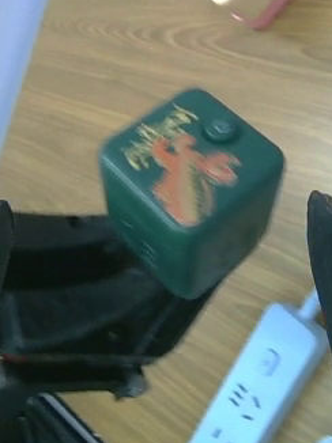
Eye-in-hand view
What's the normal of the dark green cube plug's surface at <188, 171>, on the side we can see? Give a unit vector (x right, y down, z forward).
(-0.02, -0.49, -0.87)
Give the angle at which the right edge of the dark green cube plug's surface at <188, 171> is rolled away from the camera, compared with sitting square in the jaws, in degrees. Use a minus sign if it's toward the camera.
1
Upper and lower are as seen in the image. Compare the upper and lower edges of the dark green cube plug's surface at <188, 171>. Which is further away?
Upper.
